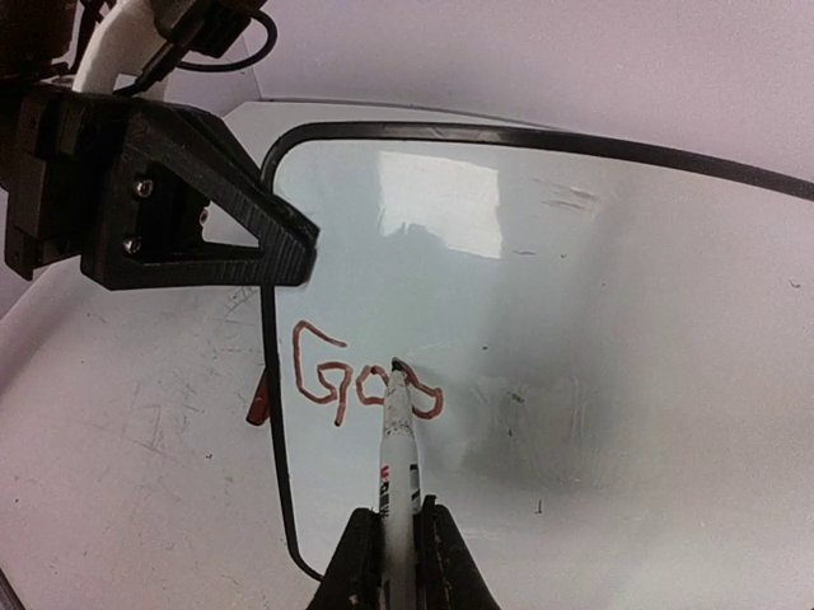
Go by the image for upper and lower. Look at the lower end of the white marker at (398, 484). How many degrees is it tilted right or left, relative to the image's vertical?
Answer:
Right by 1°
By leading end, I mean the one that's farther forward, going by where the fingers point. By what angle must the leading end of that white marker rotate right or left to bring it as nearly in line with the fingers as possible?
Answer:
Turn it right by 1°
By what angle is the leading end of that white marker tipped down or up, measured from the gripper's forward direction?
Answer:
Down by 2°
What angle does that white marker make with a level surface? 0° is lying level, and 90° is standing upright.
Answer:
25°
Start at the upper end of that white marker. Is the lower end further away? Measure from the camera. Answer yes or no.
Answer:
No
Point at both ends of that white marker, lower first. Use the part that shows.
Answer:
(400, 609) and (396, 360)
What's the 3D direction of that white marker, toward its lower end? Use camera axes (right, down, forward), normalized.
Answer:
x=0.03, y=0.40, z=-0.91
